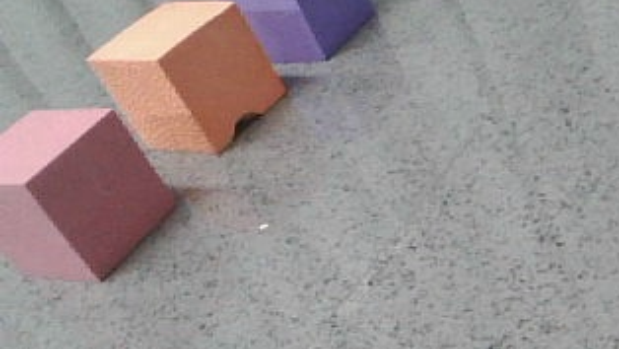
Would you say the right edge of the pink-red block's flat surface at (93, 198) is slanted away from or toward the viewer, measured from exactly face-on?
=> away
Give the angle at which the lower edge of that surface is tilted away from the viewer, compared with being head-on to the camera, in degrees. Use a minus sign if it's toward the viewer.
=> 3
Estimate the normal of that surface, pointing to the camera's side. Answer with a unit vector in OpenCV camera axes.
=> (0.72, 0.03, -0.69)
